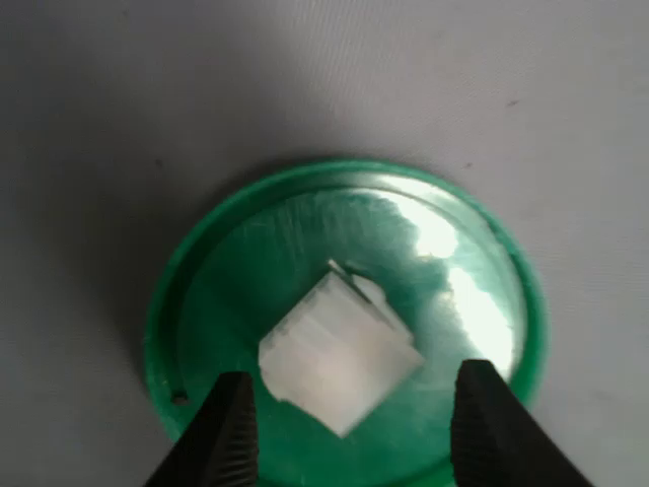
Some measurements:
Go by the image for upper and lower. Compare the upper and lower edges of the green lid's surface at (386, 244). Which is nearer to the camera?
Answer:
The upper edge.
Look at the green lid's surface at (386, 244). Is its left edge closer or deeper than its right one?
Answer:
Closer.
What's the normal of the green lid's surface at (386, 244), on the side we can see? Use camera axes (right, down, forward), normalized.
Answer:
[0.09, 0.27, -0.96]
